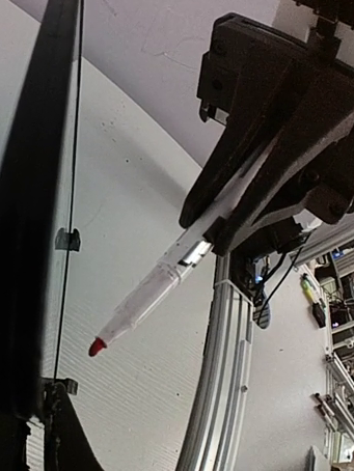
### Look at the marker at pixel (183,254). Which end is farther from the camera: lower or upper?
The upper end.

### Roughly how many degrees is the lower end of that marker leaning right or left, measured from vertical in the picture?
Left by 39 deg.

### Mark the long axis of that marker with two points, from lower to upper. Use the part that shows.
(91,356) and (265,143)

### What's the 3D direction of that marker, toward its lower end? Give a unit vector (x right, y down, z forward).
(-0.58, 0.67, -0.46)

